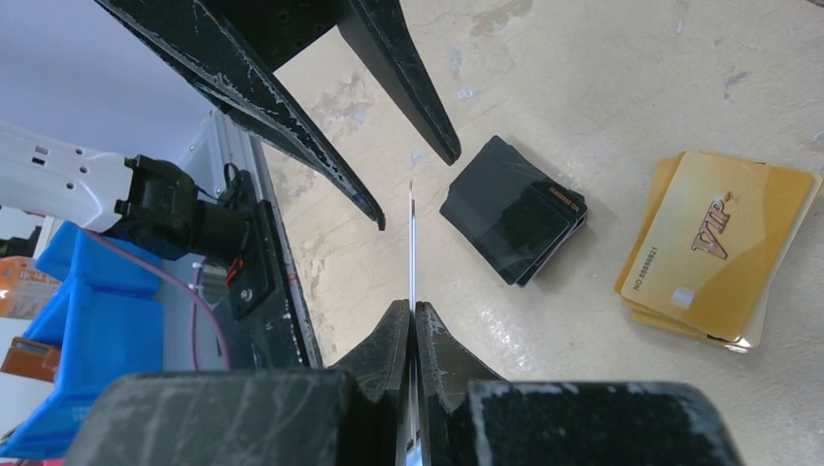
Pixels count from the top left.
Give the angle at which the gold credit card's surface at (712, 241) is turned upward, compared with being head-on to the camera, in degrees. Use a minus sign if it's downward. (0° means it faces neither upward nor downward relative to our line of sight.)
14
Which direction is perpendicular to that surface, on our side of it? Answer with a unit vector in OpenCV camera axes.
x=-0.62, y=-0.26, z=-0.74
